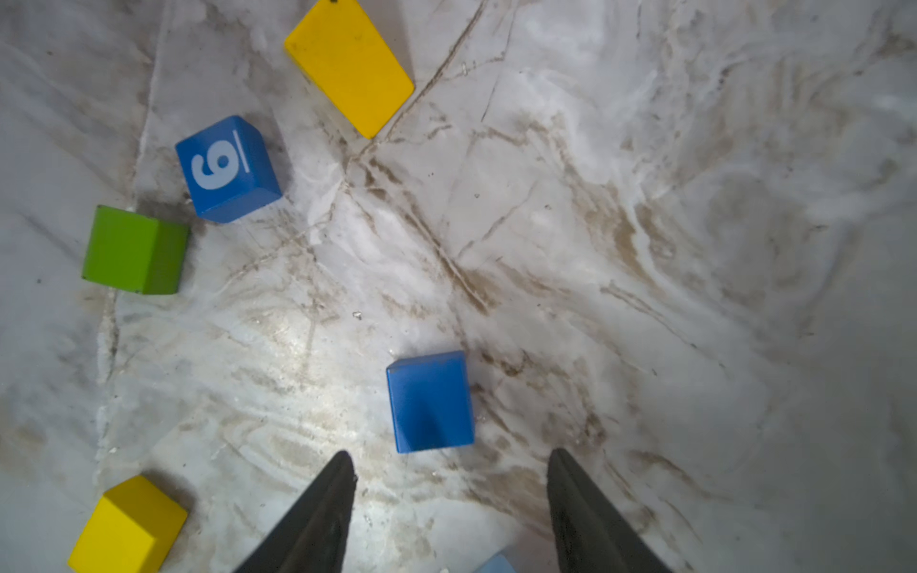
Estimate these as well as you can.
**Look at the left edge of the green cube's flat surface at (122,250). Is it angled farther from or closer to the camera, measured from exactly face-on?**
Farther

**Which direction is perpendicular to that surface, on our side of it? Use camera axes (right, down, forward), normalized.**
(-0.07, -0.03, -1.00)

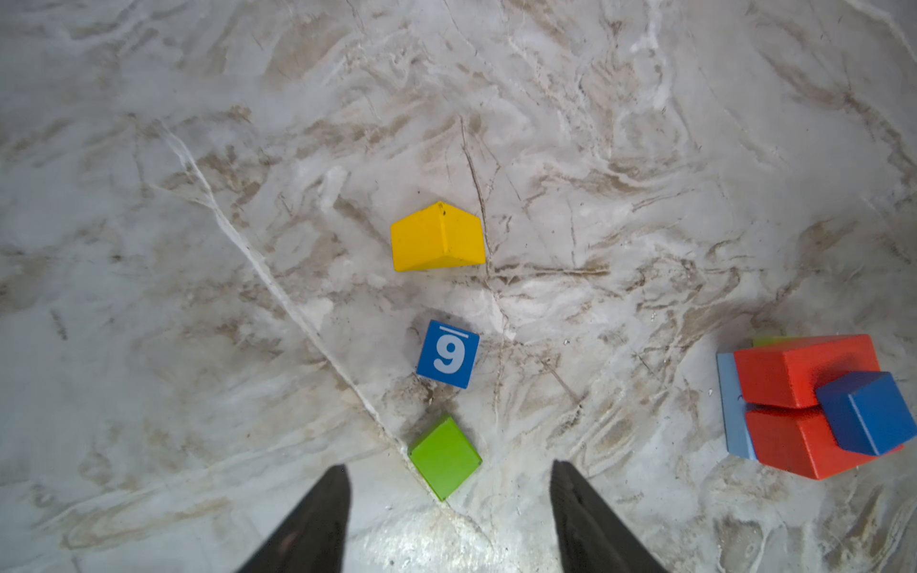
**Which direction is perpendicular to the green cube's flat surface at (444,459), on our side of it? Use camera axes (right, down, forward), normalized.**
(0.13, -0.20, -0.97)

